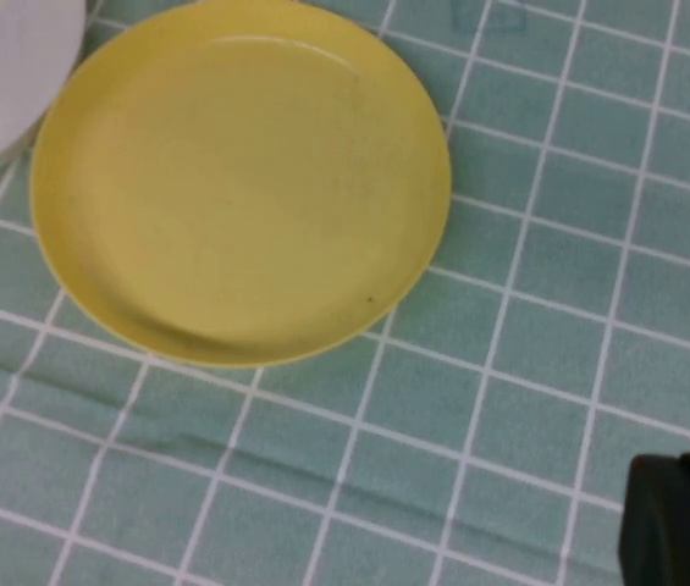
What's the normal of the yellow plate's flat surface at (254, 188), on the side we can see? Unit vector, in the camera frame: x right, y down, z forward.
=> (0.00, -0.33, -0.95)
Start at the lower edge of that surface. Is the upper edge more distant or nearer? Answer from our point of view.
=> More distant.
